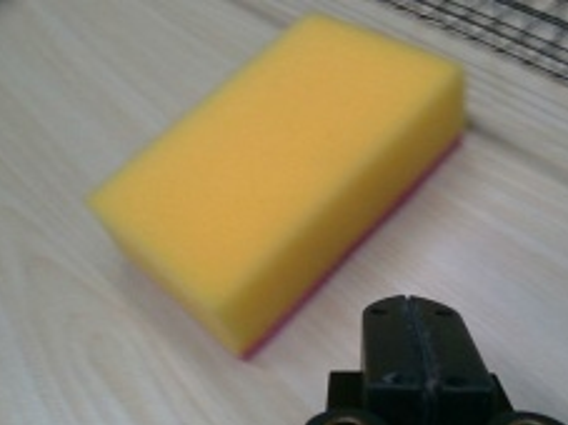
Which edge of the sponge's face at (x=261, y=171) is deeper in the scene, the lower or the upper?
upper

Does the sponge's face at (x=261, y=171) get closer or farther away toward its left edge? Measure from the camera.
farther away

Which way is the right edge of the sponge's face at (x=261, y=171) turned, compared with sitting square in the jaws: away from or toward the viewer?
toward

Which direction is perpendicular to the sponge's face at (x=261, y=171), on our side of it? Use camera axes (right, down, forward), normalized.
(-0.27, -0.60, -0.75)

